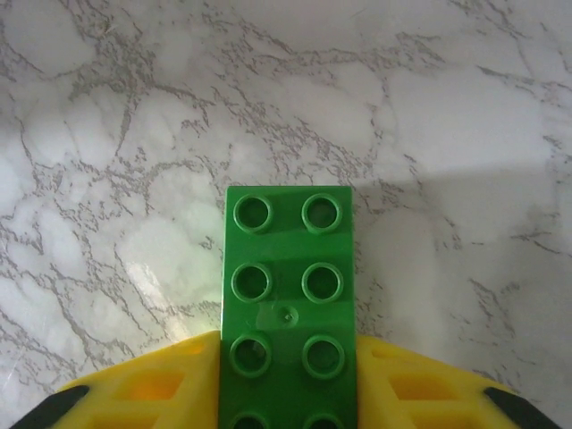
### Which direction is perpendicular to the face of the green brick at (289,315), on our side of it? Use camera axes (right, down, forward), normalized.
(-0.04, -0.17, -0.98)

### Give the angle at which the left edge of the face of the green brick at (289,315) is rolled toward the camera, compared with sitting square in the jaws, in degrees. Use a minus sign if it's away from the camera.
-2

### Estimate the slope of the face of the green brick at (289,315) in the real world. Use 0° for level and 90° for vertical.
3 deg

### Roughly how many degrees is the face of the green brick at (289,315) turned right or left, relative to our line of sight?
2 deg left

